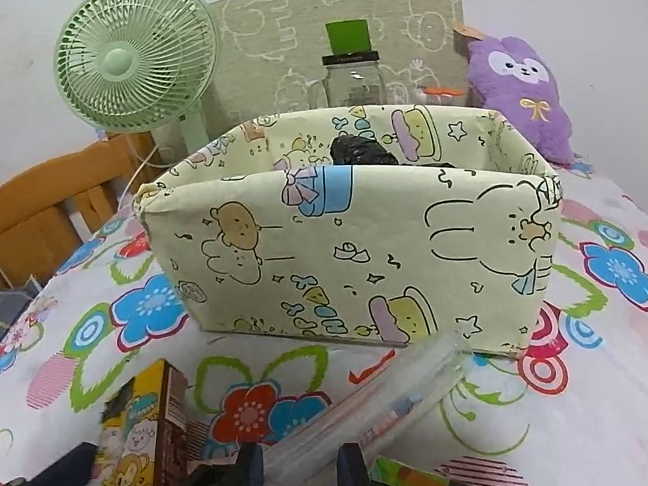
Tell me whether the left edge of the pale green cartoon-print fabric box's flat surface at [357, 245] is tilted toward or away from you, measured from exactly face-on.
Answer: Away
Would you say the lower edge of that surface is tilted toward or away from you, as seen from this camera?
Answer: Away
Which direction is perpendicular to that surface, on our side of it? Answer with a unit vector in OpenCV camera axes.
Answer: [-0.22, 0.53, -0.82]
